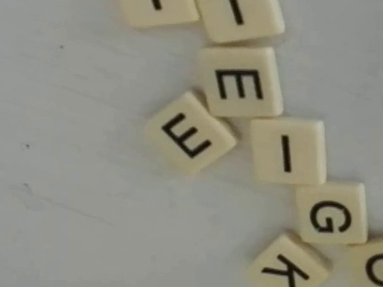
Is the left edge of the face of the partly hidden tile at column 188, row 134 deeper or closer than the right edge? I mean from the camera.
Deeper.
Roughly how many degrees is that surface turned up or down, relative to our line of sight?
28° down.
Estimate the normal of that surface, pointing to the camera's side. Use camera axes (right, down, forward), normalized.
[-0.44, 0.43, -0.79]
